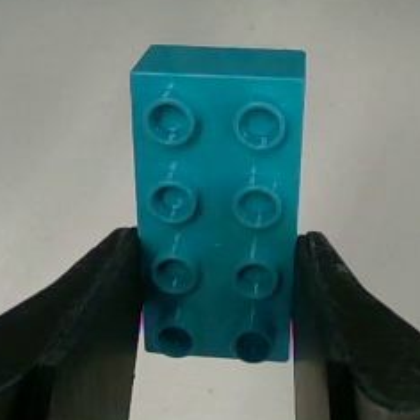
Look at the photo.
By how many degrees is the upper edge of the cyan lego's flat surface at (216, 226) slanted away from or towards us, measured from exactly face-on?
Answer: Towards by 30 deg.
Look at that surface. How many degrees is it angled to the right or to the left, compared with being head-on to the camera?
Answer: Left by 6 deg.
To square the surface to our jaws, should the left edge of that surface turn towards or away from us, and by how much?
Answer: Turn it towards us by 4 deg.
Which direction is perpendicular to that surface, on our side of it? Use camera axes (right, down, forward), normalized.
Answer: (-0.10, 0.47, -0.88)
